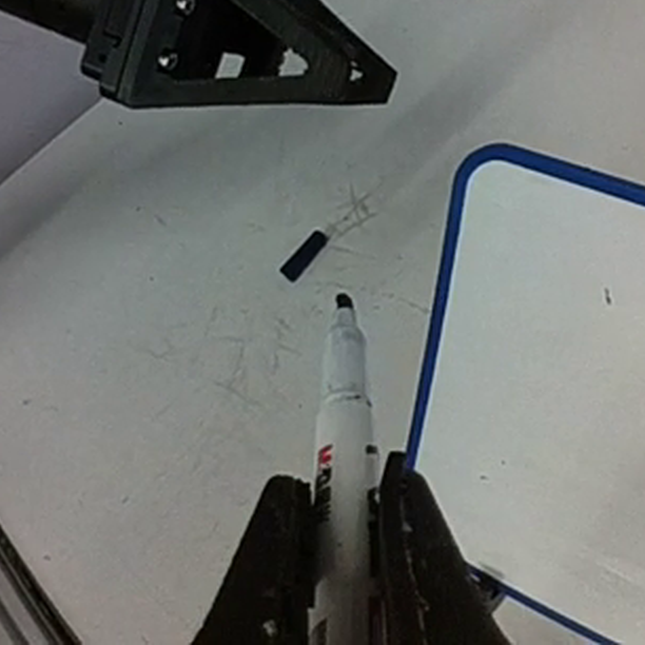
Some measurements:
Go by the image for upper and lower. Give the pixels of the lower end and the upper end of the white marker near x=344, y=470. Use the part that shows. x=340, y=644 and x=347, y=296
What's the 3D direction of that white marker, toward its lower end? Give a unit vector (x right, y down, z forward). [-0.04, 0.56, -0.83]
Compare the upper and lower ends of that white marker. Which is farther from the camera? upper
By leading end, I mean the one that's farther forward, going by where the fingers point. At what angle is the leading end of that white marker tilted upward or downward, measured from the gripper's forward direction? 7 degrees down
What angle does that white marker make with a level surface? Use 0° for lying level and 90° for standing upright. 22 degrees
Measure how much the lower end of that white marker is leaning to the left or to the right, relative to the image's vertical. 1 degree left
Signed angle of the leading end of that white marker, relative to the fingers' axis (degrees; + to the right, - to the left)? 1
